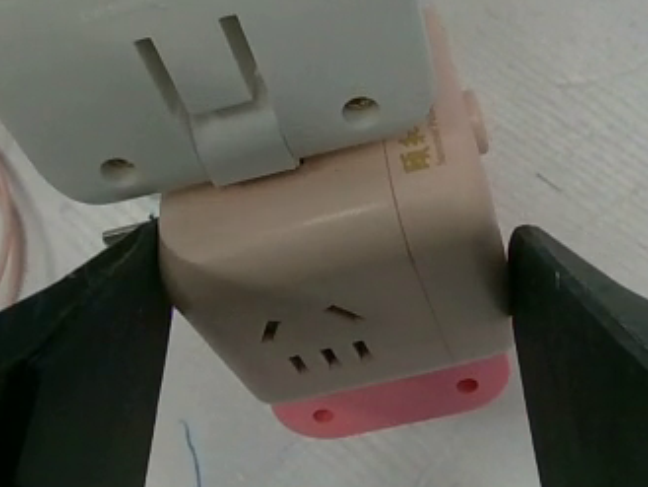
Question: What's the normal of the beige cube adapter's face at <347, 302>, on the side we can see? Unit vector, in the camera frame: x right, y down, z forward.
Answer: [0.05, 0.76, -0.65]

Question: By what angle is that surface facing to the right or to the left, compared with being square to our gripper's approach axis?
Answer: right by 4°

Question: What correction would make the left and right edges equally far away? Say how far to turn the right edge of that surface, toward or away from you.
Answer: turn it toward me by 7°

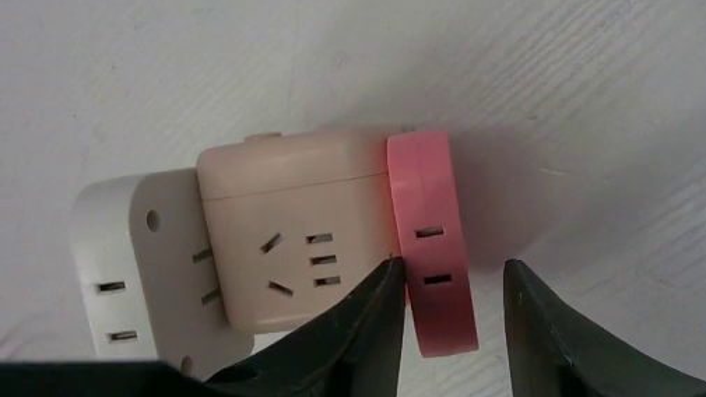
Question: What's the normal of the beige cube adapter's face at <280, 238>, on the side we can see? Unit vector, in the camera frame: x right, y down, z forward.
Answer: [-0.32, 0.17, -0.93]

